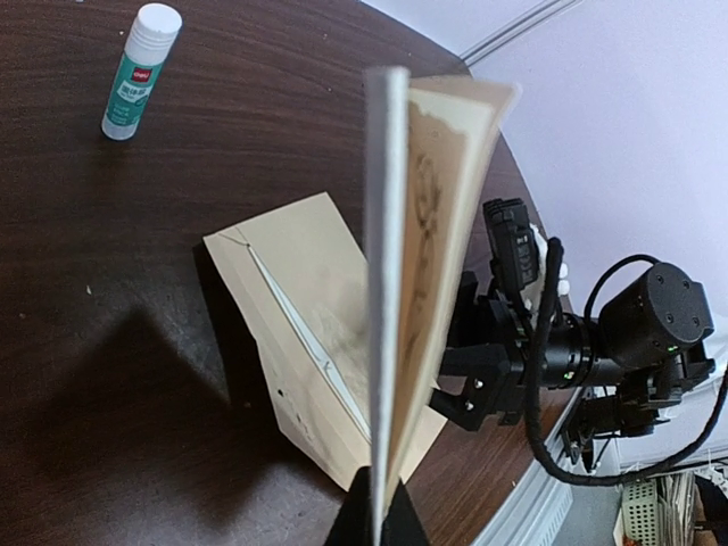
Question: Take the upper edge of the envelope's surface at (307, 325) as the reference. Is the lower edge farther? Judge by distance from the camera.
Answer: no

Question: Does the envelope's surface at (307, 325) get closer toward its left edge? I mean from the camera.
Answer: yes

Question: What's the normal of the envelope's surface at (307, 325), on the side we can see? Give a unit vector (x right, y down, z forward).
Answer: x=0.66, y=-0.33, z=-0.67

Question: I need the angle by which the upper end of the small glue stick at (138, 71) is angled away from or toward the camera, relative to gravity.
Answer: away from the camera by 1 degree

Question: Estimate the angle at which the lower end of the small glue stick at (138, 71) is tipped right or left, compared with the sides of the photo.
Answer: left by 20 degrees

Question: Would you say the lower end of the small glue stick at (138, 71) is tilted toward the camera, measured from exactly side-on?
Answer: no

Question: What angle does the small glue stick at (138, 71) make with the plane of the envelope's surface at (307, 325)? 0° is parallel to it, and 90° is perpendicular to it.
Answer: 88 degrees

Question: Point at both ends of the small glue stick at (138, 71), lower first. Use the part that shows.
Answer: (117, 140) and (165, 5)

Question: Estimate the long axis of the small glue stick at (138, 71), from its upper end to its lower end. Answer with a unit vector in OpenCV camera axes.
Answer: x=-0.64, y=0.35, z=0.68

